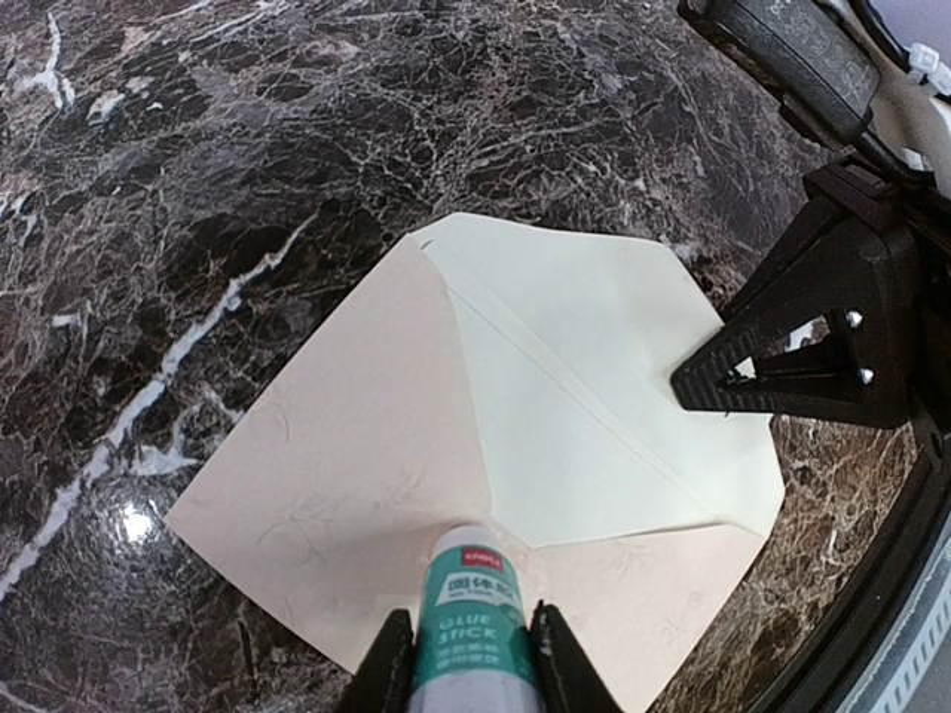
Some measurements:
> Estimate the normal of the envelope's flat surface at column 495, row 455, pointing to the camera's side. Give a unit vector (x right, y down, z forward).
x=0.24, y=-0.20, z=-0.95
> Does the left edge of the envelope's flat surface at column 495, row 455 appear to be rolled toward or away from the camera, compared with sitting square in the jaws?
toward
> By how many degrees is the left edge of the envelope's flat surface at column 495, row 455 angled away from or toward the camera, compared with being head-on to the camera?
toward by 16°
